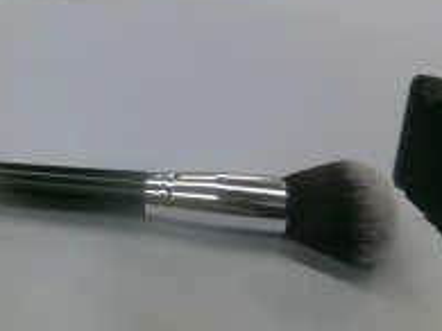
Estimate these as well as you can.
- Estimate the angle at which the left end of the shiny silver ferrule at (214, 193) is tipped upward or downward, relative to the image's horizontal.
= 5 deg upward
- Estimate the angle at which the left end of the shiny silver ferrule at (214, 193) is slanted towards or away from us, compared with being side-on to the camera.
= 0 deg
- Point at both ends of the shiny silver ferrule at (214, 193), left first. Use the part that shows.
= (145, 187) and (286, 199)
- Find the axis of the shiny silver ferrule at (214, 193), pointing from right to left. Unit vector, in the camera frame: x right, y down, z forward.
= x=-1.00, y=-0.05, z=-0.01
